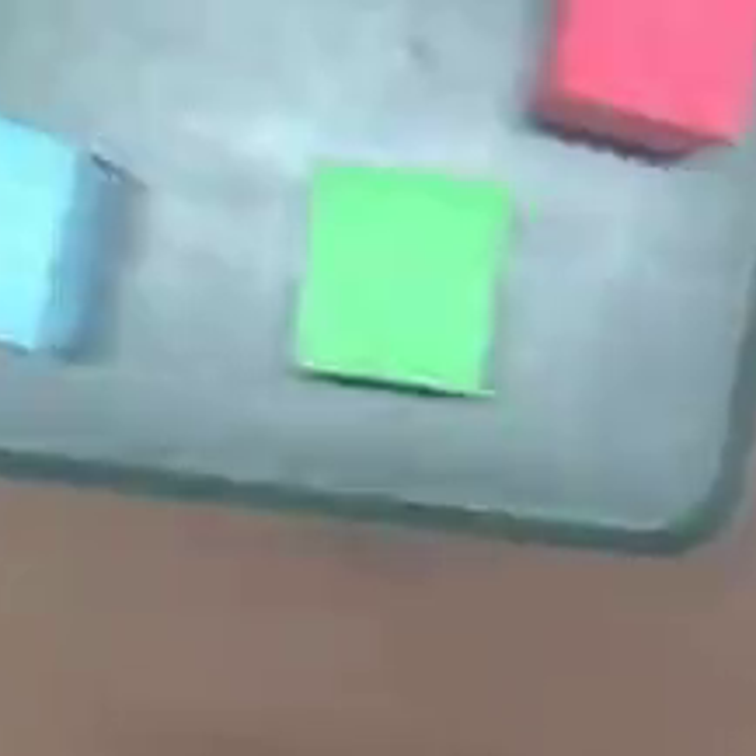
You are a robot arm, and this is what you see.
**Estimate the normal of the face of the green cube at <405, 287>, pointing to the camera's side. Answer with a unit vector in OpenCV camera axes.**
(-0.03, 0.03, -1.00)

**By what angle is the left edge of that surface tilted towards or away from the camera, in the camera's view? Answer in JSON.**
{"direction": "away", "degrees": 1}

